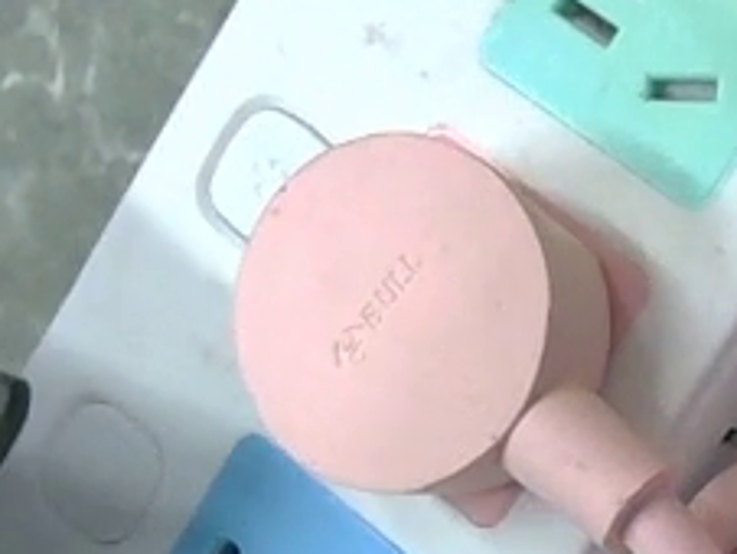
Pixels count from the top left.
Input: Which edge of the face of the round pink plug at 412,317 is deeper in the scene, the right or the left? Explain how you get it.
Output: Normal (right, down, forward): [-0.50, -0.17, -0.85]
Result: The left edge.
